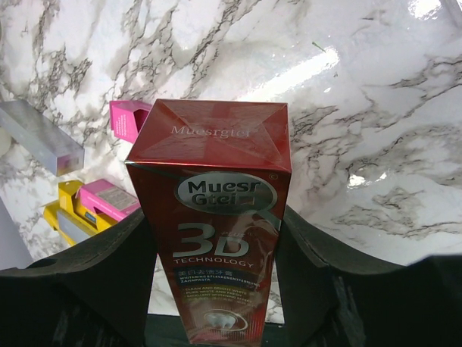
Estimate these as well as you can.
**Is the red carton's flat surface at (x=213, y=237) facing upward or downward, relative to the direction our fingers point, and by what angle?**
upward by 7°

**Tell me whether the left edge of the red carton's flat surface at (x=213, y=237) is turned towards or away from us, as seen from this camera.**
away from us

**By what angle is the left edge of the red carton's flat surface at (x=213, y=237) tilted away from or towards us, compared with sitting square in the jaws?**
away from us by 5°

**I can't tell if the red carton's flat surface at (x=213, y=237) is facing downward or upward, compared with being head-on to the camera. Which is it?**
downward

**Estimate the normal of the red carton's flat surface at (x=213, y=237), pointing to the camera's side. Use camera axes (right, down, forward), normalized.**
(-0.08, 0.69, -0.72)

